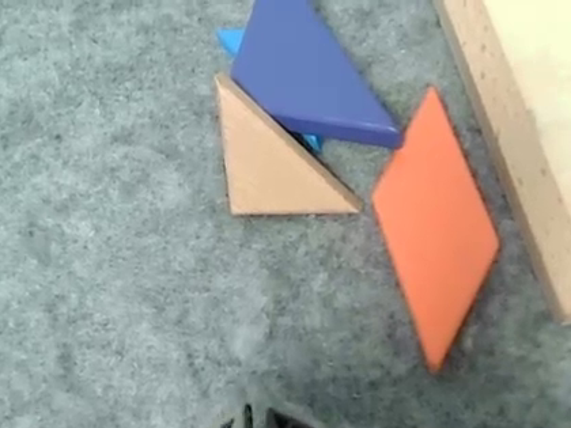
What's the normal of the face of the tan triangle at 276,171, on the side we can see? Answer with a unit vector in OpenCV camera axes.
(-0.14, 0.00, -0.99)
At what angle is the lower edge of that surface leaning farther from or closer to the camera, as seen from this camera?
closer to the camera by 4 deg
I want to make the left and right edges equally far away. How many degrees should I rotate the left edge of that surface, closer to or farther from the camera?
turn it closer to the camera by 9 deg
